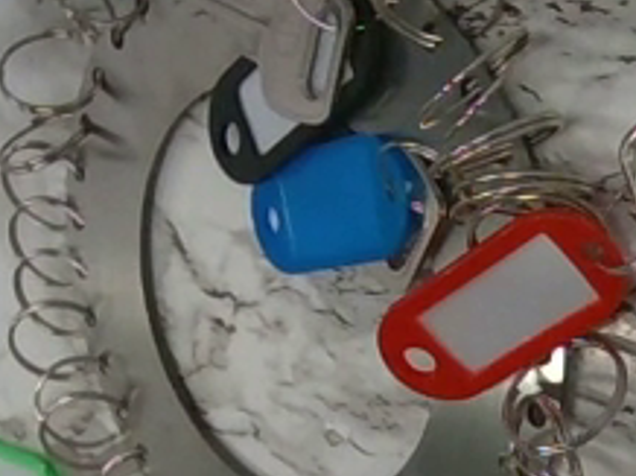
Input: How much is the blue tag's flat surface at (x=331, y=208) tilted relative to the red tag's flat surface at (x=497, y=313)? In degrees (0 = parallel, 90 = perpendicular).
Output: 34 degrees
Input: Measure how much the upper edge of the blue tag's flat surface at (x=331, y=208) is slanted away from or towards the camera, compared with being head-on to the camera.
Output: 7 degrees towards the camera
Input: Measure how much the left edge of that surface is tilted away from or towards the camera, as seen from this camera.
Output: 53 degrees away from the camera
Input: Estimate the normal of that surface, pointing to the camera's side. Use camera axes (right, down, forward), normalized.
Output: [-0.80, 0.09, -0.59]
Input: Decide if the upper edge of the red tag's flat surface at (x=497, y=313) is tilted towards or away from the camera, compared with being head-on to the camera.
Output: towards the camera
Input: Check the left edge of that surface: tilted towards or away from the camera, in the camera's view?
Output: away from the camera
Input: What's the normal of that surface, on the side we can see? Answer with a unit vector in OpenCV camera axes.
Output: [-0.40, 0.47, -0.79]
